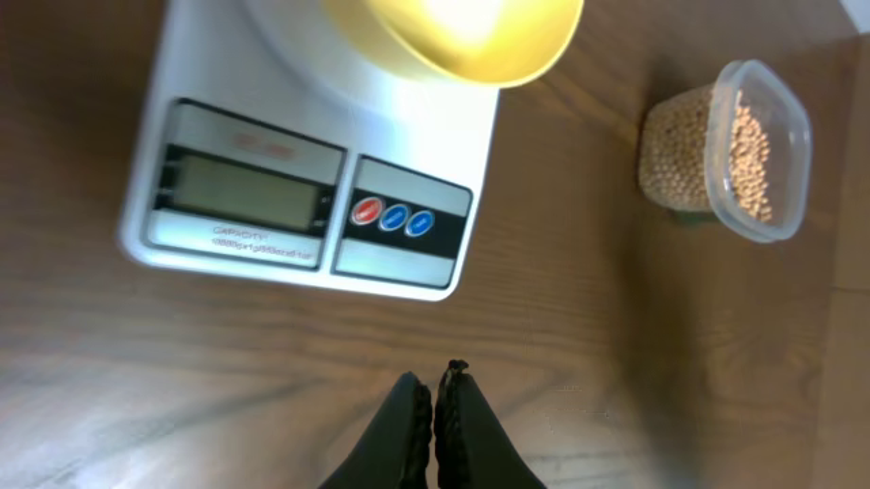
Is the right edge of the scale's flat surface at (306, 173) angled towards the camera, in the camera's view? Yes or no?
No.
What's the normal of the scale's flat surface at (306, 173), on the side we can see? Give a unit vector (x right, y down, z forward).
[0.54, 0.18, -0.82]
